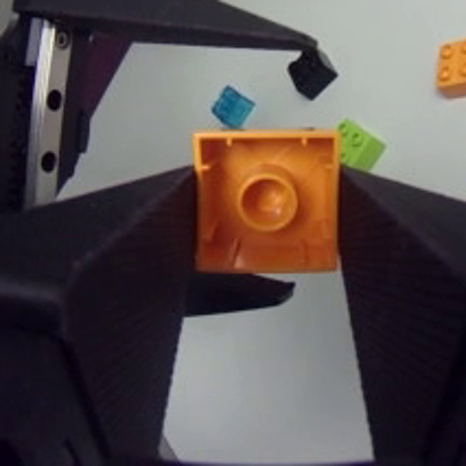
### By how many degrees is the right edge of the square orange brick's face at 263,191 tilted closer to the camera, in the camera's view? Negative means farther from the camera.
-3

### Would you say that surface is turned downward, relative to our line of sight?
Yes

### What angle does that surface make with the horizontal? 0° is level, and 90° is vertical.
58°

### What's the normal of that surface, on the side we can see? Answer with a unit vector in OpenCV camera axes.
x=-0.01, y=0.24, z=-0.97

